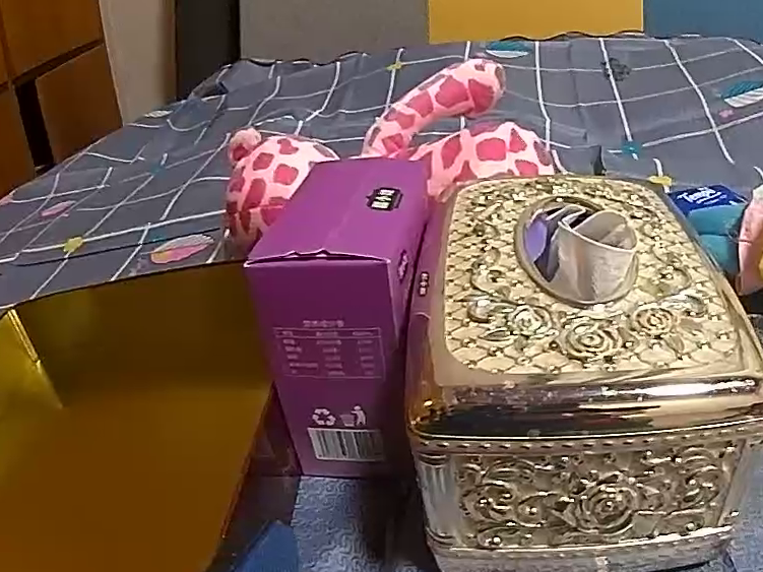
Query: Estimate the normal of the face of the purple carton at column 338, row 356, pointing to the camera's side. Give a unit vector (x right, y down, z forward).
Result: (-0.16, 0.51, -0.84)
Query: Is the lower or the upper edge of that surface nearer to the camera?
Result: Upper
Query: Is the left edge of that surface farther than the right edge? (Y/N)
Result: Y
